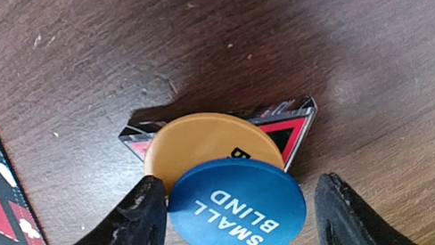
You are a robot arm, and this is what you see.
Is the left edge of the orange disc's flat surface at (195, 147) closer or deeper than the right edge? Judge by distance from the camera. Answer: Deeper.
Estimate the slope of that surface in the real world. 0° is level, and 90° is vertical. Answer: 6°.
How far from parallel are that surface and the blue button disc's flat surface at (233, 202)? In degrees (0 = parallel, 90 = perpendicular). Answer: 2°.
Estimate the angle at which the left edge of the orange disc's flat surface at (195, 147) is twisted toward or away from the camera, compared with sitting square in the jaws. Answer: Away from the camera by 3°.
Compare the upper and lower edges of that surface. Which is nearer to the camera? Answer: The upper edge.
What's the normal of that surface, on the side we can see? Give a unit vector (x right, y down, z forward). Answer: [-0.12, 0.37, -0.92]
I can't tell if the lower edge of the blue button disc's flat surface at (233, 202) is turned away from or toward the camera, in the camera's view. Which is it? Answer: Away from the camera.
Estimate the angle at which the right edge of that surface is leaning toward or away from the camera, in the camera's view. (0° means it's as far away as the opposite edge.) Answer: Toward the camera by 3°.
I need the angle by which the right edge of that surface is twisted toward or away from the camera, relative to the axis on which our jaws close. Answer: Toward the camera by 2°.
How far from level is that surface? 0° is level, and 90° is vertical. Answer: 7°.
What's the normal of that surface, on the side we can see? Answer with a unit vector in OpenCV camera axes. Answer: [-0.10, 0.34, -0.93]
